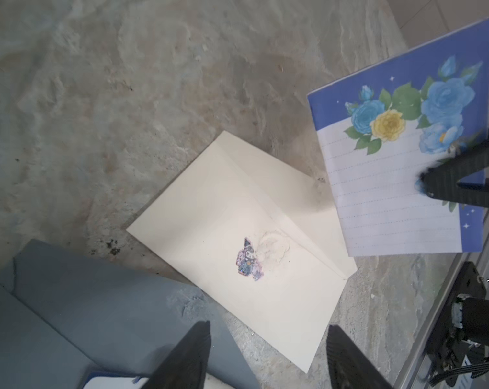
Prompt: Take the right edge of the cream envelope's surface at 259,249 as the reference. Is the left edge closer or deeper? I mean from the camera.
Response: Closer.

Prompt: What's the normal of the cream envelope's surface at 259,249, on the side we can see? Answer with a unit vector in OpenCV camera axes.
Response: [0.34, -0.20, -0.92]

